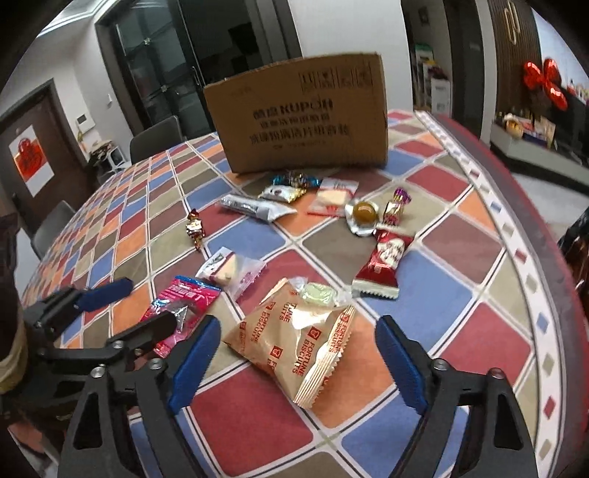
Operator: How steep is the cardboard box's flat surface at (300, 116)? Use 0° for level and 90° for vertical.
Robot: 90 deg
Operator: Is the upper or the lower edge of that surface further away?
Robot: the lower edge
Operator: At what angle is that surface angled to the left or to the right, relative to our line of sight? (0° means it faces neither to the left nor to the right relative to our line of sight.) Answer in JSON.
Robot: {"direction": "left", "degrees": 14}
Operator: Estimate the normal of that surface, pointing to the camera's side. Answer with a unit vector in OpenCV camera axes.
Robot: [-0.25, 0.71, -0.66]
